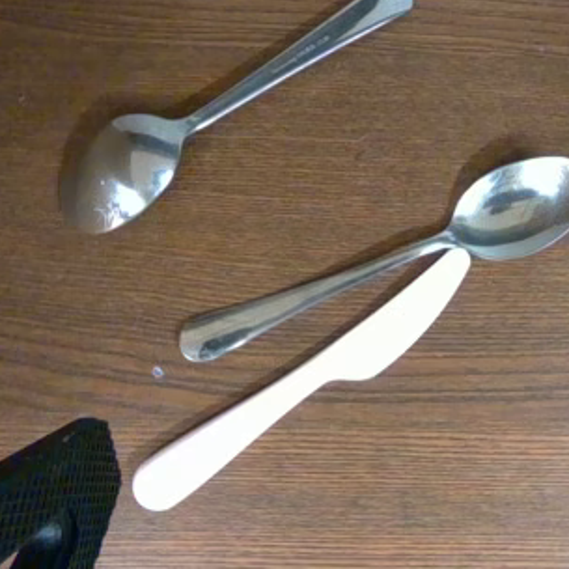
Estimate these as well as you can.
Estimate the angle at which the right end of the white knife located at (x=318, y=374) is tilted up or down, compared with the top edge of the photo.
34 deg up
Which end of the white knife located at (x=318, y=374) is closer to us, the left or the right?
the right end
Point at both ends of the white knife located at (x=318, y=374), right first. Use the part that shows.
(x=477, y=268) and (x=134, y=496)
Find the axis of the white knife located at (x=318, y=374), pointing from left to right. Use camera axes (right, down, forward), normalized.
(0.83, -0.54, -0.11)
